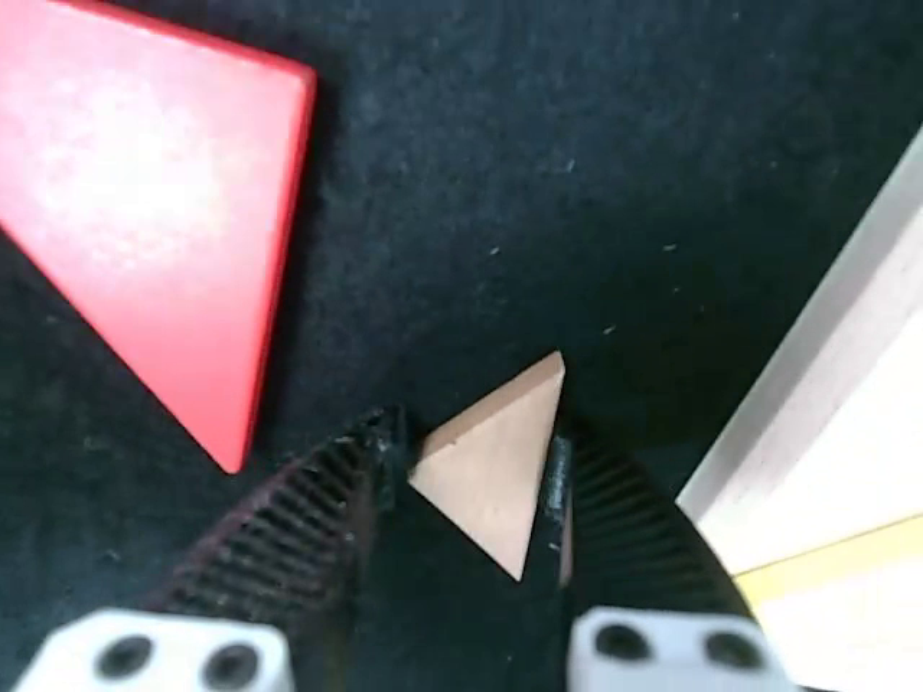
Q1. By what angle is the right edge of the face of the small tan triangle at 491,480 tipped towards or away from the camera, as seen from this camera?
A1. 5 degrees away from the camera

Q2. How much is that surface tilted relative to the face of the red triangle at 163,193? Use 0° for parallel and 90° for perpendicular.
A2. 5 degrees

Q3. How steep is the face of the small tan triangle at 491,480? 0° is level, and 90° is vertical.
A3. 3 degrees

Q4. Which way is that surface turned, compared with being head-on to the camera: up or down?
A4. down

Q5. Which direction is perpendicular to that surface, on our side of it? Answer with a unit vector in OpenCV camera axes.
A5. (0.03, 0.54, -0.84)

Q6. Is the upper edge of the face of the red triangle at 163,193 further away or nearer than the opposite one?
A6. nearer

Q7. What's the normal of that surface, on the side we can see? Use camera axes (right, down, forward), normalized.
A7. (-0.04, 0.49, -0.87)

